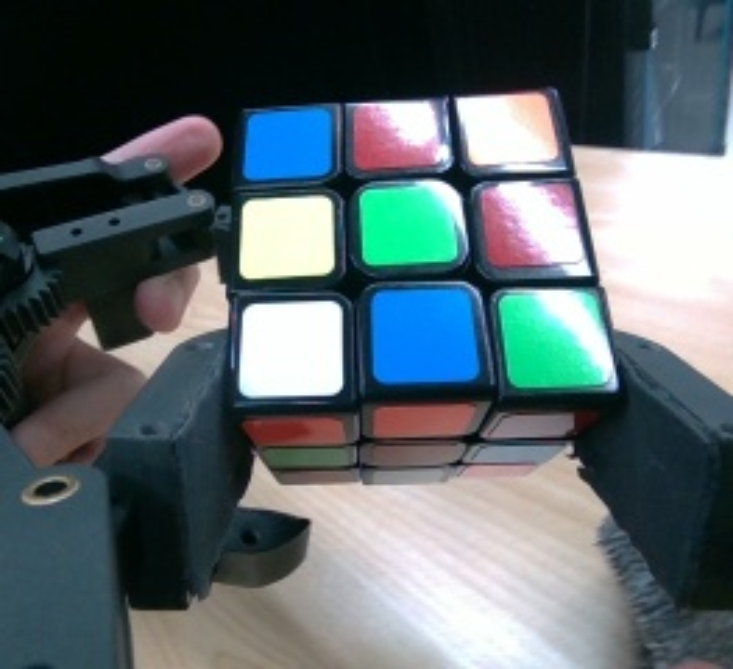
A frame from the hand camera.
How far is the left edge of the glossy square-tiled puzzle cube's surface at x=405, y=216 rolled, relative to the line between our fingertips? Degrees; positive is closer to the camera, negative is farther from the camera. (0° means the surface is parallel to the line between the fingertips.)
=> -1
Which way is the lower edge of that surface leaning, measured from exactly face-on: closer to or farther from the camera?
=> closer
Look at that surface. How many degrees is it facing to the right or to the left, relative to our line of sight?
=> 4 deg right
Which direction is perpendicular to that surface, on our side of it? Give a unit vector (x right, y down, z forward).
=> x=0.00, y=-0.38, z=-0.93
